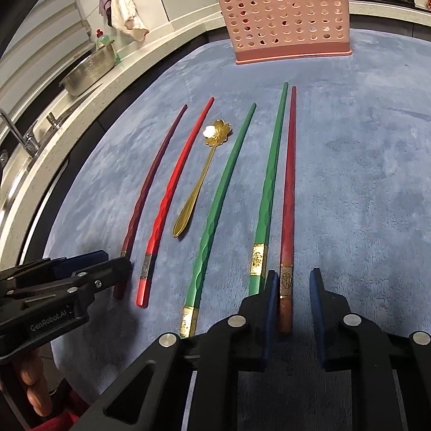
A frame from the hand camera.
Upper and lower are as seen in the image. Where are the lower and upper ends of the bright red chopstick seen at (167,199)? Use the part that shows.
(141,307) and (213,97)
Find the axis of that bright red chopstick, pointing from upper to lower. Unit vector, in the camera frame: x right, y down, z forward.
[-0.19, 0.87, -0.46]
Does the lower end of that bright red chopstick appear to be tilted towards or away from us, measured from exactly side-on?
Towards
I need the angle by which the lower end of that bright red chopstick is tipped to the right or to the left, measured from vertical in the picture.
19° left
